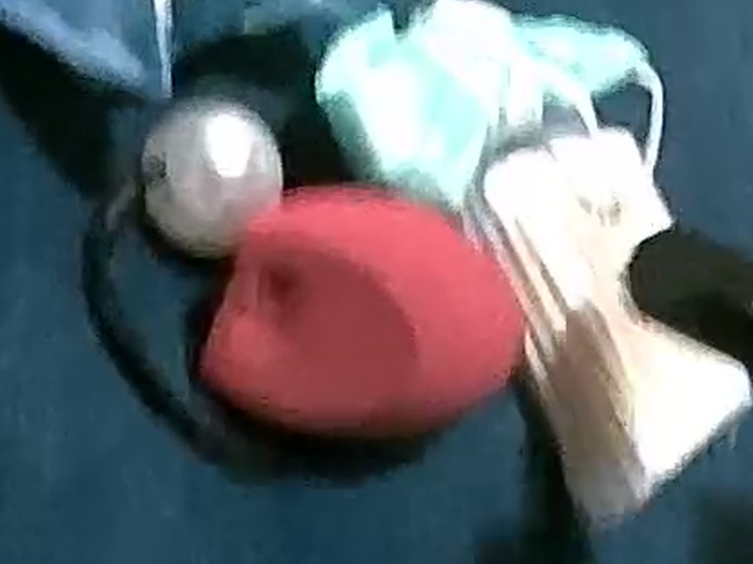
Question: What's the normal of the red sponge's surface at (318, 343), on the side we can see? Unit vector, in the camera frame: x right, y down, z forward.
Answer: x=-0.14, y=0.24, z=-0.96

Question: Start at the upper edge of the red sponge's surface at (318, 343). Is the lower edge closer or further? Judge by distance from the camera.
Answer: Further.

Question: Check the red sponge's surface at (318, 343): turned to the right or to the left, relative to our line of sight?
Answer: Left.

